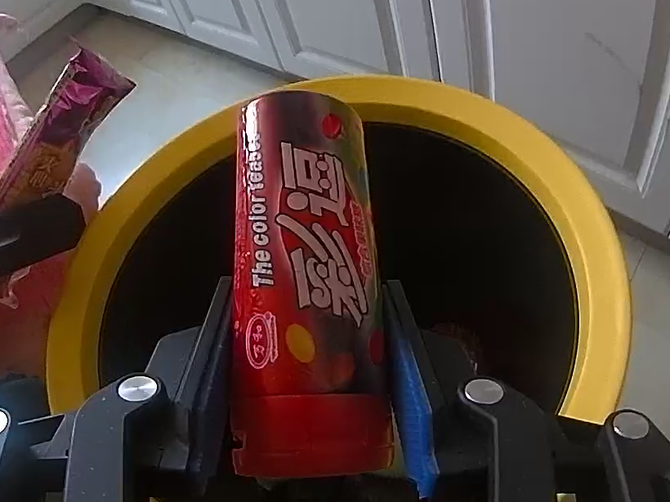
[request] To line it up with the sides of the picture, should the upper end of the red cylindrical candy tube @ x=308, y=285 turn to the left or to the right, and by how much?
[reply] Turn it 2 degrees to the right
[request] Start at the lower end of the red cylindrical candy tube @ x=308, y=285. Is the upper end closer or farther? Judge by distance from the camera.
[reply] Farther
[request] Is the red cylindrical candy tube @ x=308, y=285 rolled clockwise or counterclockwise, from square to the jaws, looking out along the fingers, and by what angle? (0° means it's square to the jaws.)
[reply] 3 degrees counterclockwise
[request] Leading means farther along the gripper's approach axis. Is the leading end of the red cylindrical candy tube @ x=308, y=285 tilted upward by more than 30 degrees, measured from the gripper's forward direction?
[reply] Yep
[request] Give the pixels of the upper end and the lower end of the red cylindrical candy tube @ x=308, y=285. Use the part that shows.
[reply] x=300, y=89 and x=316, y=479
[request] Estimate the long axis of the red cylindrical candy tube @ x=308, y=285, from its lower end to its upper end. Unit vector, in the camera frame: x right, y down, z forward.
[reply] [-0.06, -0.94, 0.34]
